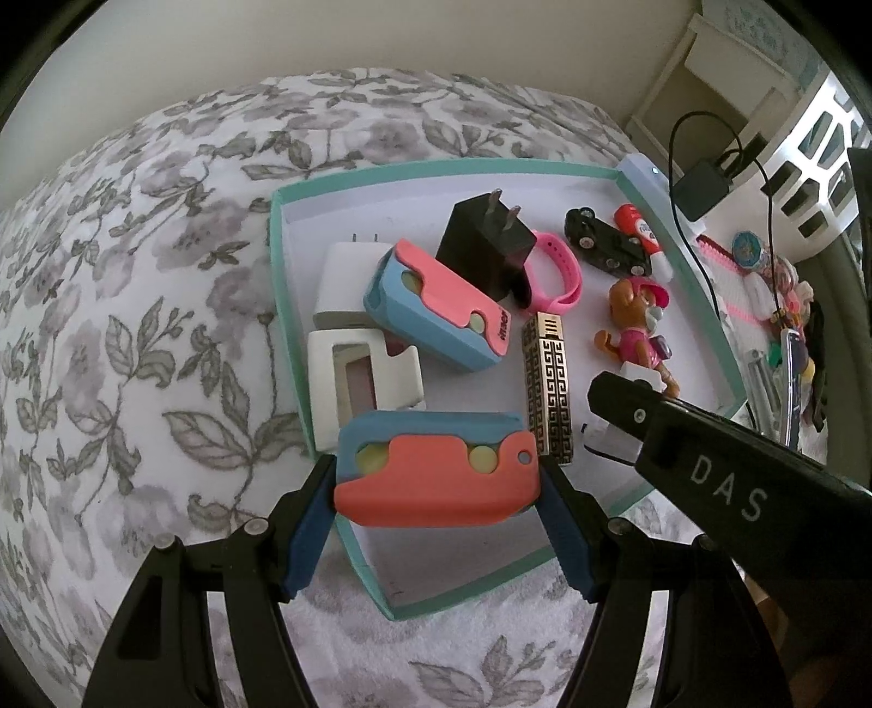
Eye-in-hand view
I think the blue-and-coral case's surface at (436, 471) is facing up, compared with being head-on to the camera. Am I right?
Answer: Yep.
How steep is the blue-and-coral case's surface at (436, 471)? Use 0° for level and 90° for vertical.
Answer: 14°.
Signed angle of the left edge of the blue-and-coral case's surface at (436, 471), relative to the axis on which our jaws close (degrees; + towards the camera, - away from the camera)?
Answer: 7
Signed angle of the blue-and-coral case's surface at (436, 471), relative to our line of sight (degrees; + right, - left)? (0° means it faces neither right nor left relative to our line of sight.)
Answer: 8
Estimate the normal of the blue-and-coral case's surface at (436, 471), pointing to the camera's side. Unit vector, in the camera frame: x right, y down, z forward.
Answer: x=0.13, y=-0.58, z=-0.80
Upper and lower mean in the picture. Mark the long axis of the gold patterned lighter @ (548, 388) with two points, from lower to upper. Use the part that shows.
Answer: (554, 465) and (538, 312)
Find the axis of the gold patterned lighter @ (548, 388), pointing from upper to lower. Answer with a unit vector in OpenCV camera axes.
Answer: x=0.00, y=0.92, z=-0.39
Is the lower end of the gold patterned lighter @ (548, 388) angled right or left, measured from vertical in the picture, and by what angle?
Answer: 6° right.
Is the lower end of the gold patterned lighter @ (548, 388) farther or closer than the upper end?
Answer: Closer.
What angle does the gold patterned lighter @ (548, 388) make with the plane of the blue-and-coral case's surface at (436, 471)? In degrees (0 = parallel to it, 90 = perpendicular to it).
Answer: 13°.
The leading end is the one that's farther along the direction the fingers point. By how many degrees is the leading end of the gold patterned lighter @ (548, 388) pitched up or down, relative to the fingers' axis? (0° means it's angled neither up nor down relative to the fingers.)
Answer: 55° up.
